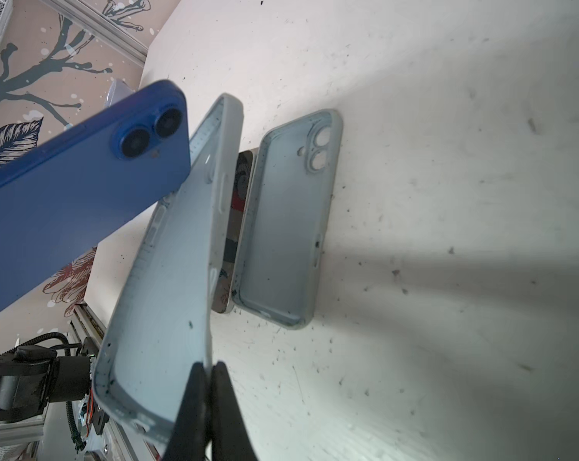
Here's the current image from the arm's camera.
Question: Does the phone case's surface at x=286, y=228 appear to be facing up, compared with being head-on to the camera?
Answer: yes

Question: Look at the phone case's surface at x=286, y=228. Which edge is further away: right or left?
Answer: left

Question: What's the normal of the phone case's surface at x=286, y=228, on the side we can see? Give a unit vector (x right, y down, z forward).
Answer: (-0.59, -0.24, -0.77)

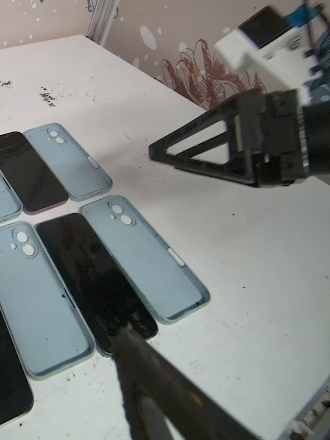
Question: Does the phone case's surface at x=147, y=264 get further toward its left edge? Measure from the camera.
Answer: no

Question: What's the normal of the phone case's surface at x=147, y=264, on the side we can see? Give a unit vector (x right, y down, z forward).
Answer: (0.47, -0.62, -0.63)

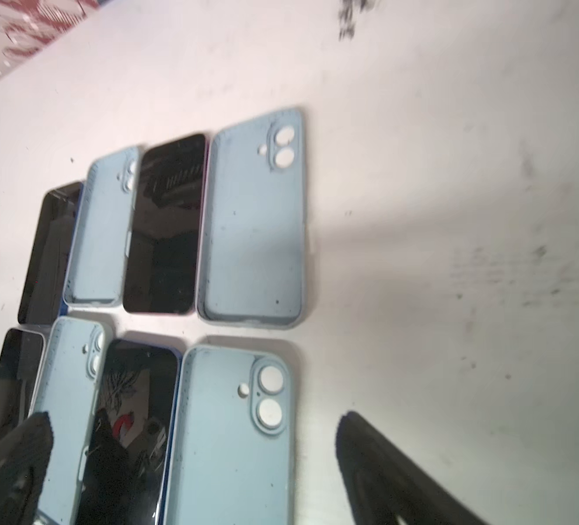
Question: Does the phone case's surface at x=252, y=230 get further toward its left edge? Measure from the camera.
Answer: yes

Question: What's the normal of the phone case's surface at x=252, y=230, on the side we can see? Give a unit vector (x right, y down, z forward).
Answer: (-0.21, -0.28, -0.94)

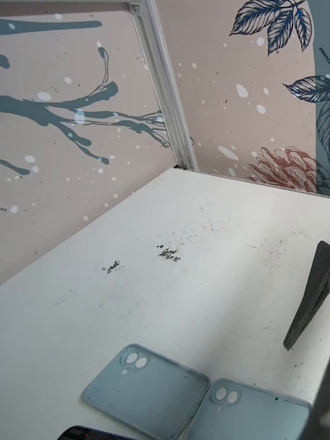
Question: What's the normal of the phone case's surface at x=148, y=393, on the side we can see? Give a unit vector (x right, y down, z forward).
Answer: (-0.26, -0.78, -0.57)

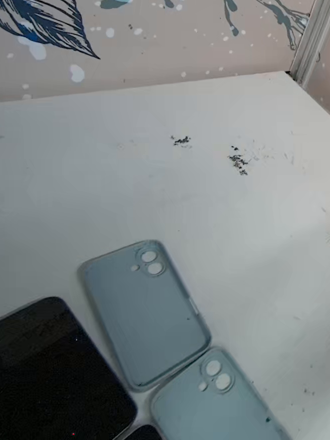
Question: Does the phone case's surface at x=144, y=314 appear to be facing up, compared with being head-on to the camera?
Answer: yes

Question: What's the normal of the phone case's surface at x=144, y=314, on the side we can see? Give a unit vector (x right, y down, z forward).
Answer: (0.09, -0.62, -0.78)

